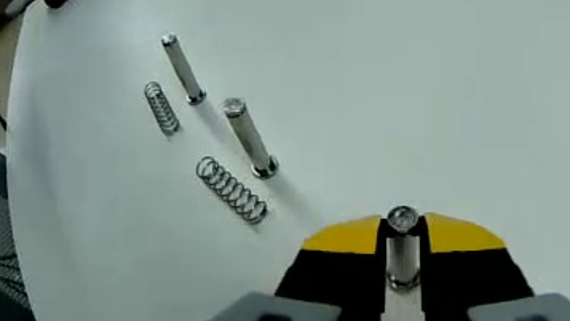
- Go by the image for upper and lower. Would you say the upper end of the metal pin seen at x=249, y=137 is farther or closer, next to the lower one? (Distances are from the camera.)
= Closer
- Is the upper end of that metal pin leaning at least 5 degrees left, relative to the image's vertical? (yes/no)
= Yes
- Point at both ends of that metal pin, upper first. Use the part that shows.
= x=229, y=98 and x=270, y=176
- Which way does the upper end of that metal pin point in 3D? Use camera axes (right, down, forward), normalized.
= [-0.24, -0.52, -0.82]
